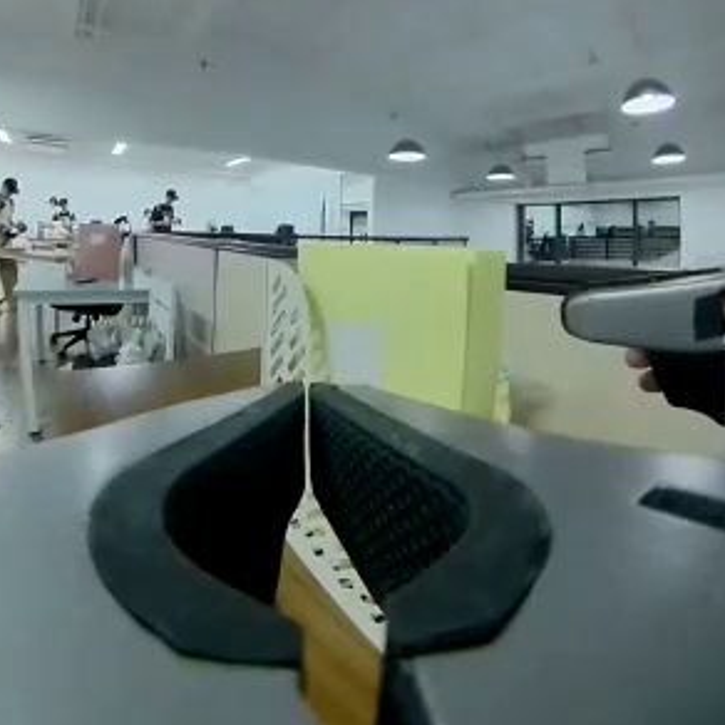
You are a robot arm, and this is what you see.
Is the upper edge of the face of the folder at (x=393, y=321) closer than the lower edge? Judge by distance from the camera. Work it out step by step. Normal (right, down, forward): x=-0.77, y=0.16, z=-0.61
Result: yes
